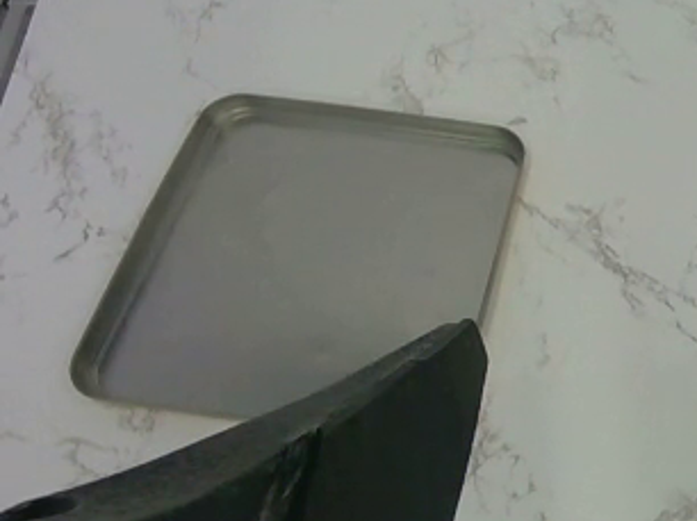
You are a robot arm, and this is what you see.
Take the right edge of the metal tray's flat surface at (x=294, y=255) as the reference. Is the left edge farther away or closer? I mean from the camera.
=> Farther away
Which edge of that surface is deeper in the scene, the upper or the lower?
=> Upper
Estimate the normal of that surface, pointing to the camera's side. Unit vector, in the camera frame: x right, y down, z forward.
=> x=-0.27, y=-0.48, z=-0.83
